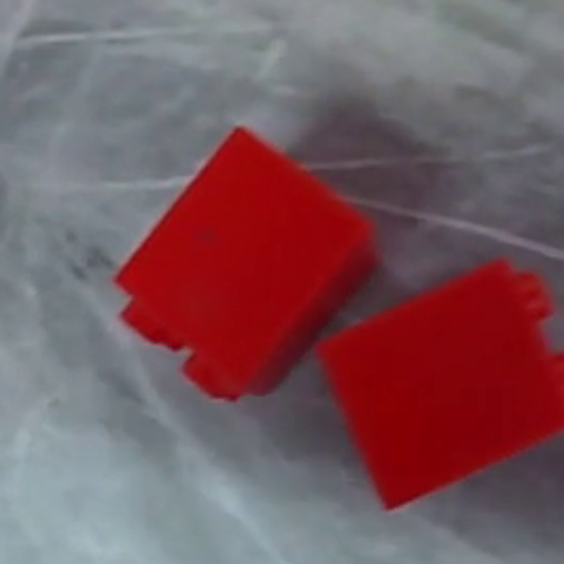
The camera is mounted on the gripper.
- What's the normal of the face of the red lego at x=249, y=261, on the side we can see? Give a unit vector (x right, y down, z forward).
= x=-0.14, y=-0.18, z=-0.97
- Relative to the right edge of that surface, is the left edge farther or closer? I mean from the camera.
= farther
